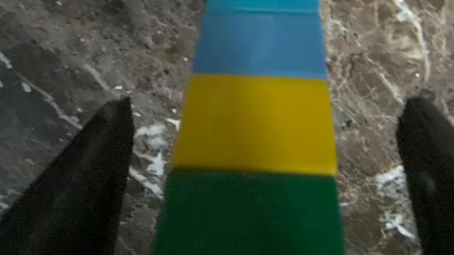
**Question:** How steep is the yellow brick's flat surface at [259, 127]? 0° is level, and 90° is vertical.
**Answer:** 84°

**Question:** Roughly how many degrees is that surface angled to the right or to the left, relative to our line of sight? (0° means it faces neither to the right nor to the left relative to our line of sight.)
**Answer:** 1° left

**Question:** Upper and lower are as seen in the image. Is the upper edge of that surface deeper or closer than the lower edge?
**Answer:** deeper

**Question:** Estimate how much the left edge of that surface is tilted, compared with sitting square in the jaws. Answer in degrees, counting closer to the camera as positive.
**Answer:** -1

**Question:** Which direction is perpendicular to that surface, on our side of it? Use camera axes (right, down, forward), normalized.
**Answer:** (-0.07, -0.45, -0.89)

